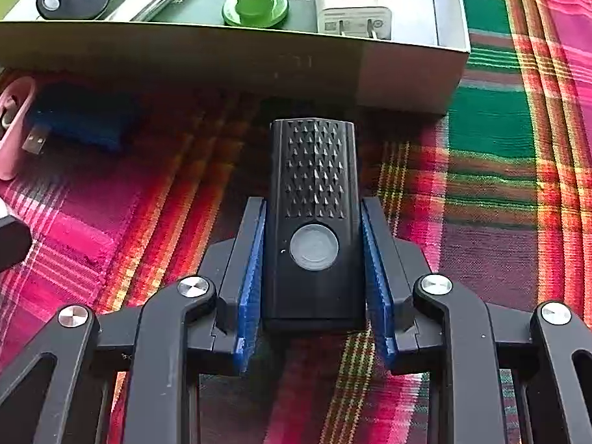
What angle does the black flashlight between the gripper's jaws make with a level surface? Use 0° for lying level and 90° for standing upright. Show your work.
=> Ends: upper (314,118); lower (310,333)
Axis, lower to upper (right, down, forward): (0.04, -0.96, 0.27)
Up: (-0.06, -0.38, -0.92)
Result: 7°
